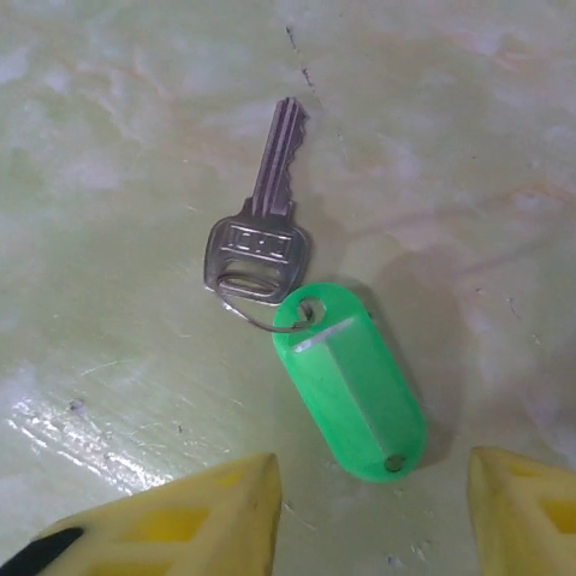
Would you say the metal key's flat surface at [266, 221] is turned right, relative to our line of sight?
No
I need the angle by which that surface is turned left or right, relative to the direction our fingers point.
Right by 1°
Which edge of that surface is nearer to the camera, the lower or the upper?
Lower
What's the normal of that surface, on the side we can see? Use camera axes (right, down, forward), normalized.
x=-0.17, y=-0.15, z=-0.97
